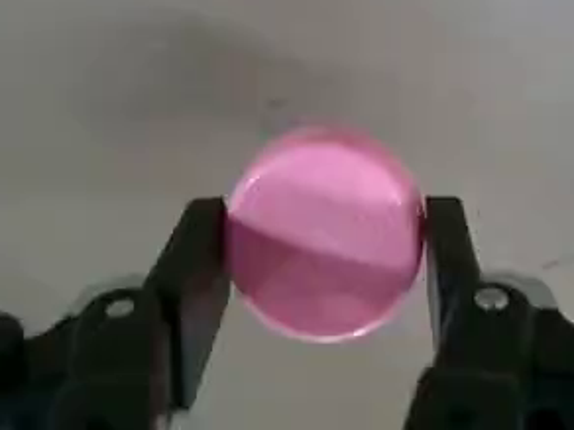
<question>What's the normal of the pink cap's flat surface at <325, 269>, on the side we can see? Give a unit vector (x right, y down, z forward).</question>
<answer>x=-0.16, y=0.34, z=-0.93</answer>
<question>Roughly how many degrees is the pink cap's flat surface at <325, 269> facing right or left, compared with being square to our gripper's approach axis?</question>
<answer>3° left</answer>
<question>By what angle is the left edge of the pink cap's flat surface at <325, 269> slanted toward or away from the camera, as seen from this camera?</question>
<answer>7° away</answer>
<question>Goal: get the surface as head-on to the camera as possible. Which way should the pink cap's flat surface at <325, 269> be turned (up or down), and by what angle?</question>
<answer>turn it 24° up</answer>
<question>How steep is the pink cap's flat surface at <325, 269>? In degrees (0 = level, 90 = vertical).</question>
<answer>4°</answer>
